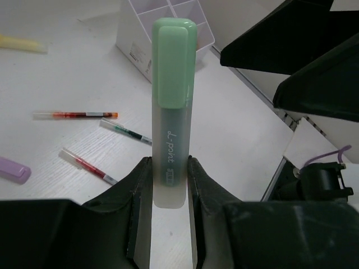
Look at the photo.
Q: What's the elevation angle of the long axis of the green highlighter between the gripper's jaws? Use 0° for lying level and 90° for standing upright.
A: 47 deg
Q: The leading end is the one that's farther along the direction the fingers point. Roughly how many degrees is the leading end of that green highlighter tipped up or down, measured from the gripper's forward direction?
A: Up by 63 deg
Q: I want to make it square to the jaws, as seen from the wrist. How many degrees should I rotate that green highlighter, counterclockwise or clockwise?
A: Turn it counterclockwise by 3 deg
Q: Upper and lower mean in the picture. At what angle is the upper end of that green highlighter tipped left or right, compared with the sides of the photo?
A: Right by 1 deg
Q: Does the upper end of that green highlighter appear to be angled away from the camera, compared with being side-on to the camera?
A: No
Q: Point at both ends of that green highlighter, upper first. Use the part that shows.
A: 174,18 and 170,208
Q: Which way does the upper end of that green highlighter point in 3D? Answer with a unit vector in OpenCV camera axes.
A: (0.03, -0.92, -0.40)
